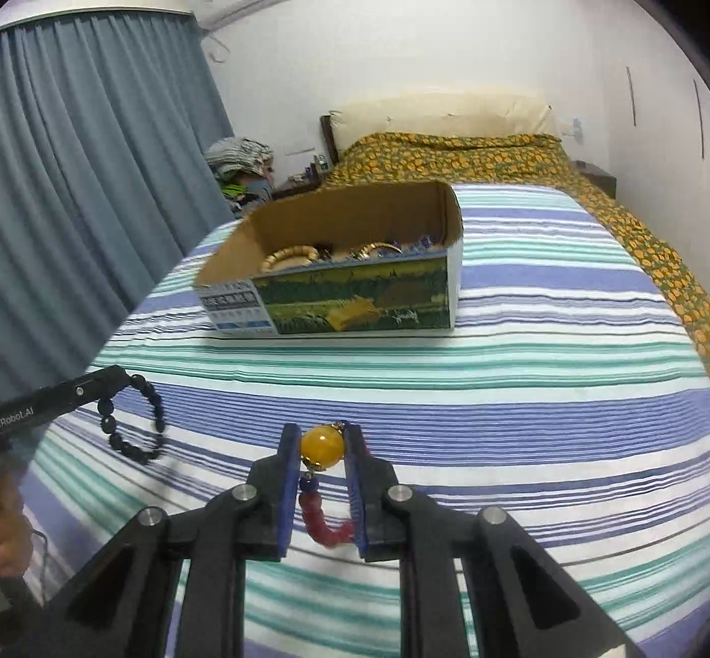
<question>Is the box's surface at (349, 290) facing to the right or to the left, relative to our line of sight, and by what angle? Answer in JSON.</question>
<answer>{"direction": "left", "degrees": 12}</answer>
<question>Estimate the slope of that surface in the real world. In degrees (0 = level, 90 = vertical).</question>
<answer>90°</answer>
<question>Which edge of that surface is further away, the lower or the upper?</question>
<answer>the lower edge</answer>
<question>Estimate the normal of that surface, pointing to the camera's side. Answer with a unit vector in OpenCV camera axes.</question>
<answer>[-0.16, 0.67, -0.72]</answer>
